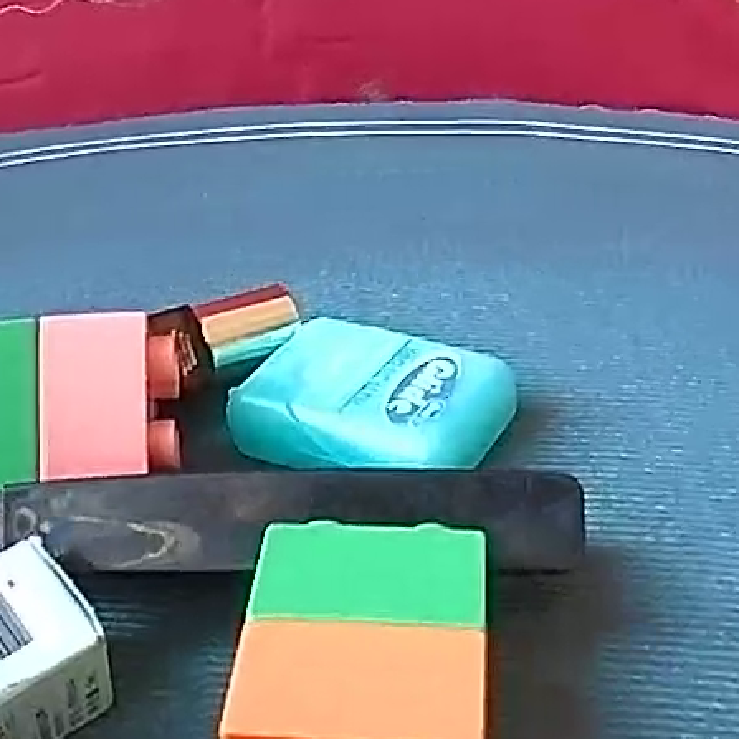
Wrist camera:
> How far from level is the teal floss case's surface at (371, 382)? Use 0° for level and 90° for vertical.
5°
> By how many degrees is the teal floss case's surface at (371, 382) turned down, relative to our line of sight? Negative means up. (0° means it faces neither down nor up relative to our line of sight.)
-55
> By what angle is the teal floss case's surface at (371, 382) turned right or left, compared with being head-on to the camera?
Left by 6°
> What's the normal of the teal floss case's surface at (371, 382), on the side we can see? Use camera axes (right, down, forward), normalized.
x=-0.06, y=-0.82, z=-0.56
